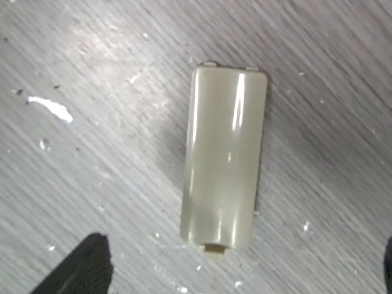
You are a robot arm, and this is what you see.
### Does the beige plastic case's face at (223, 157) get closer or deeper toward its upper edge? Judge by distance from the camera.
Closer.

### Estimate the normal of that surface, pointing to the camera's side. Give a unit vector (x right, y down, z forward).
x=-0.16, y=0.37, z=-0.92

